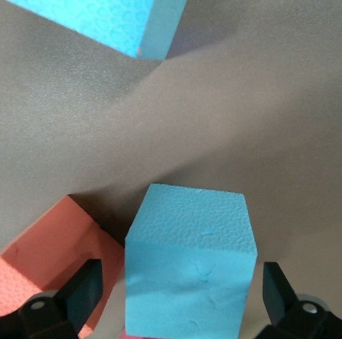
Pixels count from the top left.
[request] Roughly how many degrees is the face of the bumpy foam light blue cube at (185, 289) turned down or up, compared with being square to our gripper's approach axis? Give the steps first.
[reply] Normal (right, down, forward): [-0.13, 0.34, -0.93]
Fingers: [0.11, -0.08, 0.99]
Result: 16° down
